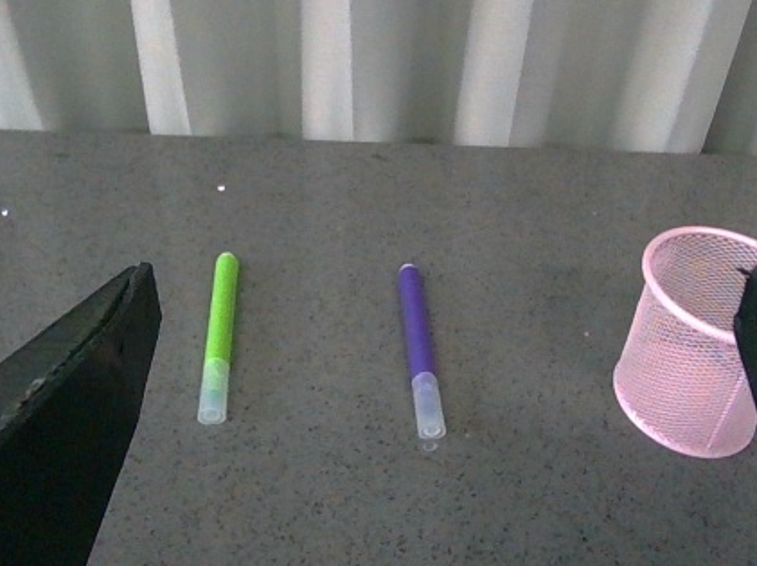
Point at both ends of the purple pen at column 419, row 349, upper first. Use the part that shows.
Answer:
column 407, row 264 and column 433, row 439
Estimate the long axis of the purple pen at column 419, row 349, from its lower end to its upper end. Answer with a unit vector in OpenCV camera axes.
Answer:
[-0.06, -0.66, 0.74]
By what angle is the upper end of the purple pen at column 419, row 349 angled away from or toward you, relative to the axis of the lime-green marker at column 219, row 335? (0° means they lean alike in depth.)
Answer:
away from me by 3°
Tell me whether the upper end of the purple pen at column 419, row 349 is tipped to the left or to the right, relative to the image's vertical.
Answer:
to the left
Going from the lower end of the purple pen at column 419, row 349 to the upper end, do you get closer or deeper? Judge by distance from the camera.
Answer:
deeper
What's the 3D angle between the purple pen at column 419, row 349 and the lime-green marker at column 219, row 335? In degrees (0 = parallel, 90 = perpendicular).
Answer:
4°
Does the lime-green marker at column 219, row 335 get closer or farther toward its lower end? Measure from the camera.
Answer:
closer
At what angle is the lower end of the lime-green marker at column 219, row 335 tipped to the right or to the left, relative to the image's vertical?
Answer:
to the left by 5°
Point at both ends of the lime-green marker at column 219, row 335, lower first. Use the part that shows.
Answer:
column 211, row 423 and column 227, row 252
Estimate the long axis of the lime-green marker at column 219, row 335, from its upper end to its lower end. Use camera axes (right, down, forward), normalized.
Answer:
[0.11, 0.70, -0.71]
